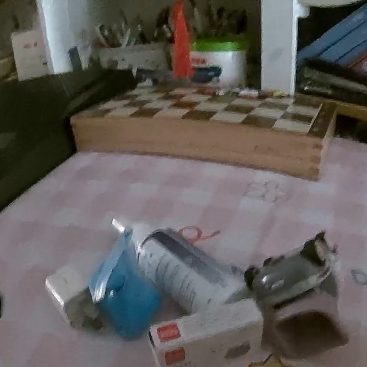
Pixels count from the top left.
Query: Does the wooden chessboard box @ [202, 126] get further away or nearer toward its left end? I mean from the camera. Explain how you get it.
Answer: Ends: left [71, 122]; right [331, 147]
Axis, right to left (right, down, forward): (-0.92, -0.14, 0.37)
Result: further away
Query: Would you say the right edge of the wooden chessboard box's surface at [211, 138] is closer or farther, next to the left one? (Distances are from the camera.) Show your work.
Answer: Normal (right, down, forward): (-0.42, 0.36, -0.84)
Result: closer
